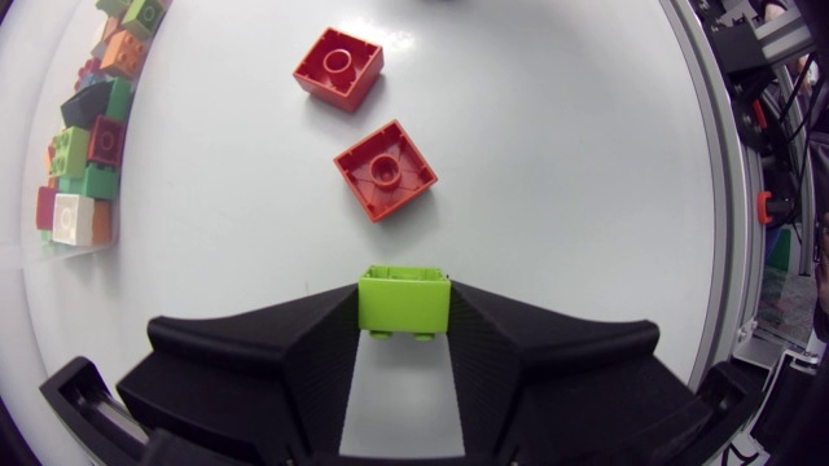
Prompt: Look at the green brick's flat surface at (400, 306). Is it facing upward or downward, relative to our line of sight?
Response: Down

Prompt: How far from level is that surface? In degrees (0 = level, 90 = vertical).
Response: 3°

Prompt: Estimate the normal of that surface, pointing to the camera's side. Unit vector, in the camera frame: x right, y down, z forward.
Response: [0.02, 0.07, -1.00]

